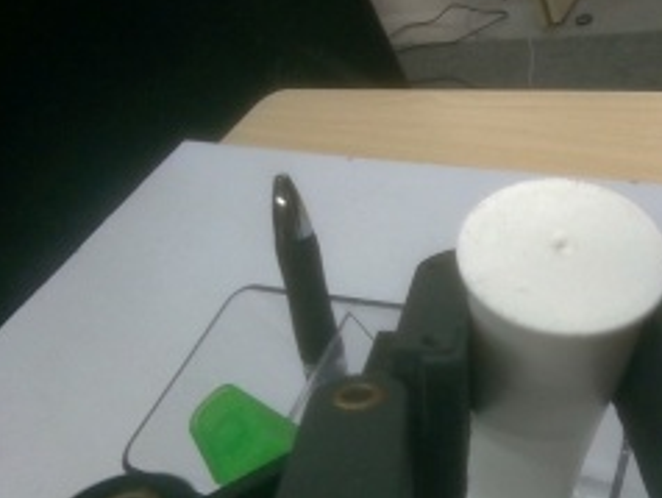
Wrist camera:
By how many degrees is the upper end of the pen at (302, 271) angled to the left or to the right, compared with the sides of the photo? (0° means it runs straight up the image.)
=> 12° left
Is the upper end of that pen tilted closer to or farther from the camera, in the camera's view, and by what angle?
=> 31° closer
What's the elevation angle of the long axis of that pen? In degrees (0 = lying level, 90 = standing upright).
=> 66°
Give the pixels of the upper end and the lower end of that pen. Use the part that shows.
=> (281, 174) and (323, 367)
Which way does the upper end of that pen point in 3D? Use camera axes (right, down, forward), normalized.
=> (-0.15, -0.86, -0.48)
